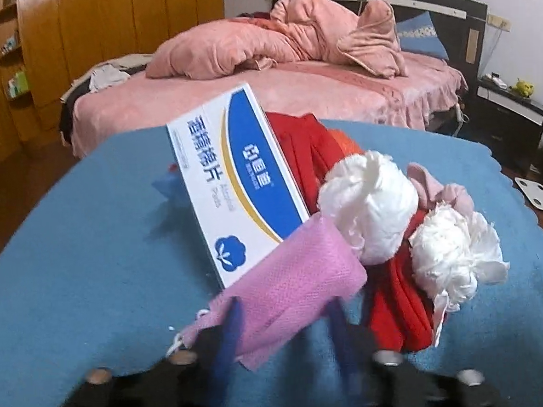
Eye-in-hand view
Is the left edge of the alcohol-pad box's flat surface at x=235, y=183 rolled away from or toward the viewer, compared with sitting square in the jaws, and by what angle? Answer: Away by 10°
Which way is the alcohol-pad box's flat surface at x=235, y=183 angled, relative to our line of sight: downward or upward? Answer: Up
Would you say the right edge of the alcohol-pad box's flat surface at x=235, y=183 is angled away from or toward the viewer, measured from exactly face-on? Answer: Toward
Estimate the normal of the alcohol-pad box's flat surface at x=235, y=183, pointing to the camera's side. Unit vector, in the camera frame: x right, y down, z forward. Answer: [-0.20, -0.13, -0.97]
